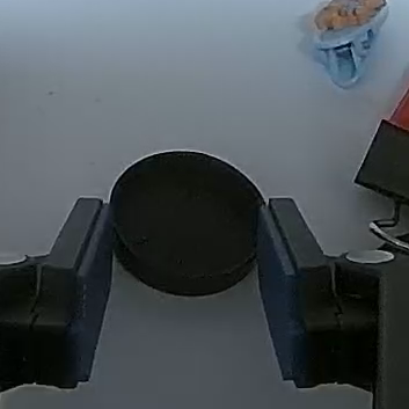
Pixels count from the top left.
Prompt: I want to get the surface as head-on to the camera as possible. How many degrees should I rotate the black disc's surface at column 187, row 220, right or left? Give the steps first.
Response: Normal (right, down, forward): x=0.10, y=-0.62, z=-0.77
Result: Turn it left by 7 degrees

